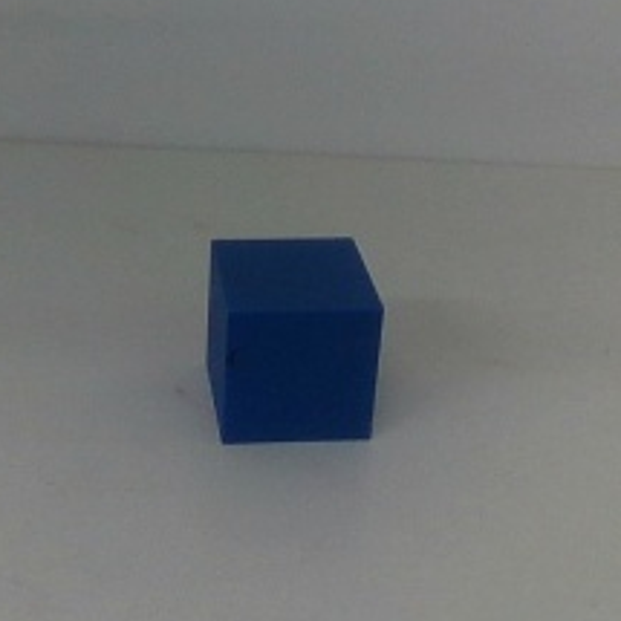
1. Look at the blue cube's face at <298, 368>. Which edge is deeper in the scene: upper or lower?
lower
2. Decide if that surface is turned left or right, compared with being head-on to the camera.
right
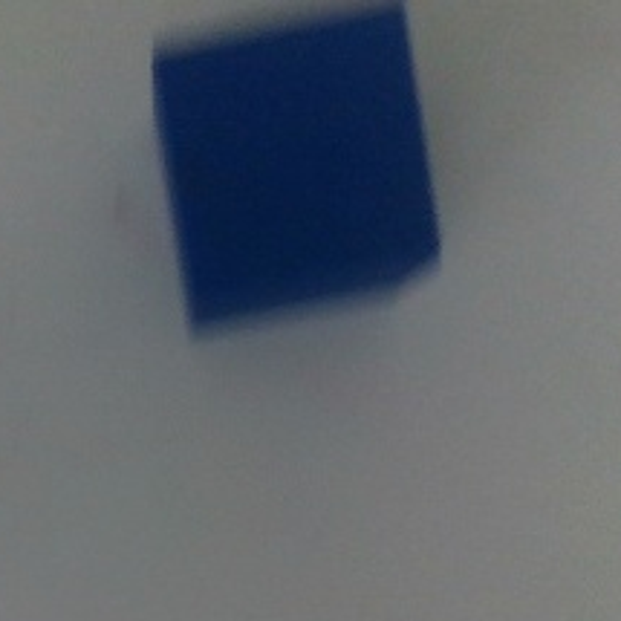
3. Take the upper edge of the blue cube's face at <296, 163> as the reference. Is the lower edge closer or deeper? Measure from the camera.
closer
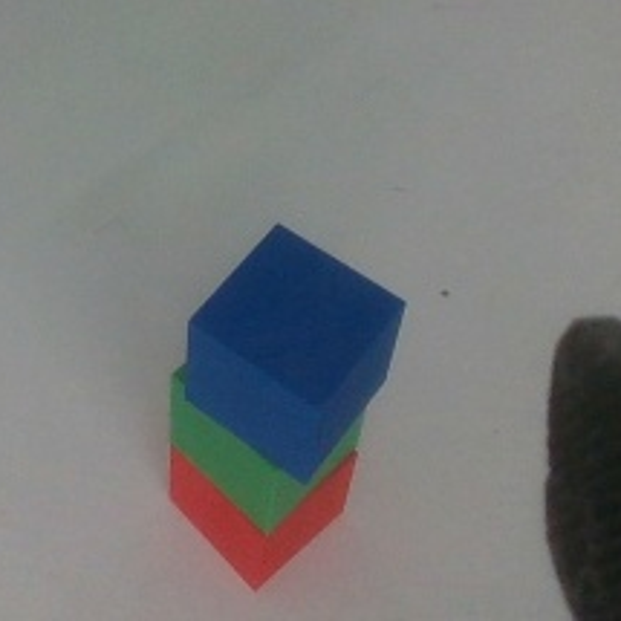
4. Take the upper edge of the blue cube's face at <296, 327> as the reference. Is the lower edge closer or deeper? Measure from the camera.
closer
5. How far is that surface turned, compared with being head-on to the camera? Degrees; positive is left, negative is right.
-1
